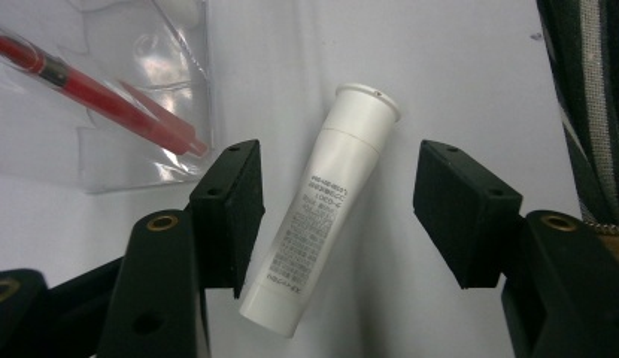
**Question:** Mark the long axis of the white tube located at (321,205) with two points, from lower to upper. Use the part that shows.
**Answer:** (261,326) and (378,91)

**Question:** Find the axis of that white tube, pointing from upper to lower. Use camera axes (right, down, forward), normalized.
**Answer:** (-0.45, 0.89, -0.07)

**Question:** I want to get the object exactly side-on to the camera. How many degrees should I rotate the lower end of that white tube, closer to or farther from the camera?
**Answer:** Turn it 1 degree farther from the camera.

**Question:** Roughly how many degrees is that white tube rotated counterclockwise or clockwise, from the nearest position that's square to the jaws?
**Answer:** 28 degrees clockwise.

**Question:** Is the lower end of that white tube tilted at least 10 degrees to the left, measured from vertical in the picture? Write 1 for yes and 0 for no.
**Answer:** 1

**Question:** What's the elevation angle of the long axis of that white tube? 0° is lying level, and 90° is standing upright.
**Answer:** 3 degrees.

